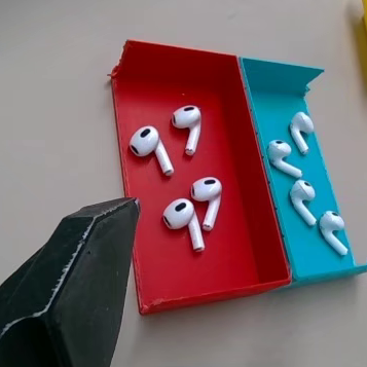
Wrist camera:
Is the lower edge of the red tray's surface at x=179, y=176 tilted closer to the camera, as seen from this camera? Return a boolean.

True

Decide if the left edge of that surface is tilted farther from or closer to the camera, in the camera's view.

Closer

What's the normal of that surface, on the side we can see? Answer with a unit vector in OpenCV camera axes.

[0.31, -0.41, -0.85]

